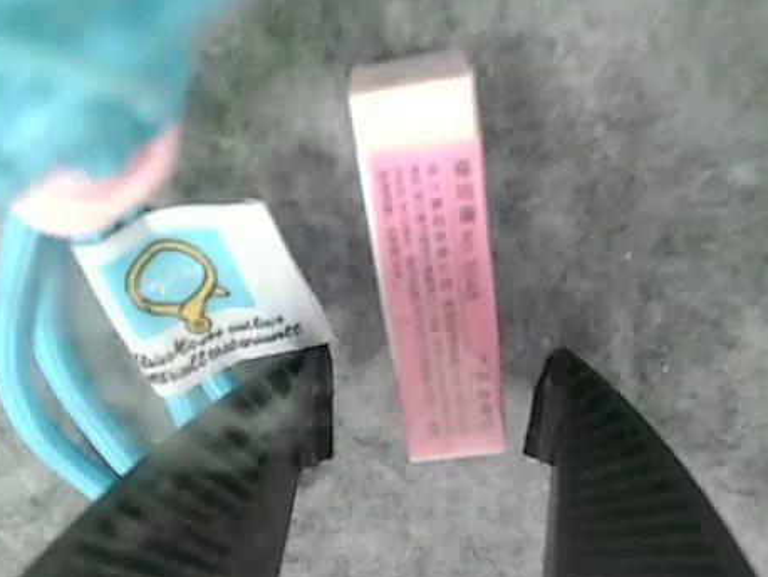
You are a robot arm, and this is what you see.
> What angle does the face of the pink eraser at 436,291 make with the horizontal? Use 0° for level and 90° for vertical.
2 degrees
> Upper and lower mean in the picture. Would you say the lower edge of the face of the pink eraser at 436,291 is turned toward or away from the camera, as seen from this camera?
away from the camera
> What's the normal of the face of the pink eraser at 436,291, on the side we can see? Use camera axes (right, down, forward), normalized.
(-0.01, 0.50, -0.87)
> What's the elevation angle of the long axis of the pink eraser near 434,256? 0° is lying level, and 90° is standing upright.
1 degree
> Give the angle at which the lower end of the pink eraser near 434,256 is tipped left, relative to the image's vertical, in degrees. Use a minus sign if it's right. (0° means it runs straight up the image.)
-7
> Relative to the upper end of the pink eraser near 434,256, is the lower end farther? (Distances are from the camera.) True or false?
true
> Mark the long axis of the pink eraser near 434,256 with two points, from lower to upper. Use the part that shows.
460,458 and 408,57
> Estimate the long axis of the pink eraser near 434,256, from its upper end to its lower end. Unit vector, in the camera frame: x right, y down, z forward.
(0.14, 0.86, 0.49)
